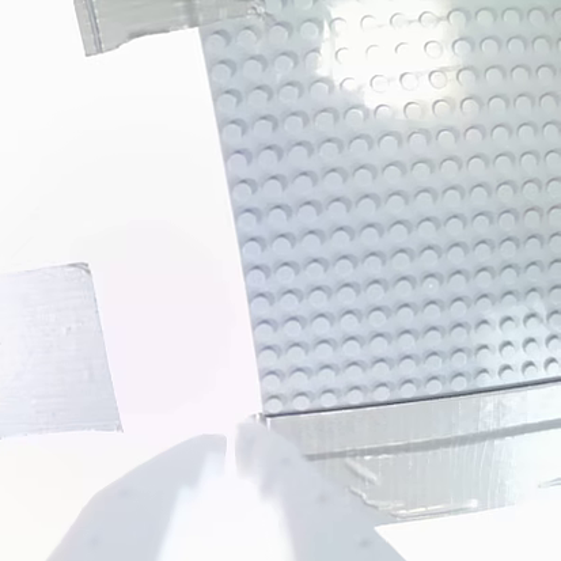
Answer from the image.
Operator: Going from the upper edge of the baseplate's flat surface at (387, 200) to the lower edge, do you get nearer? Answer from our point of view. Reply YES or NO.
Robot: NO
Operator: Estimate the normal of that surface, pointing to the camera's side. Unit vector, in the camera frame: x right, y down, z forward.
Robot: (-0.03, 0.36, -0.93)
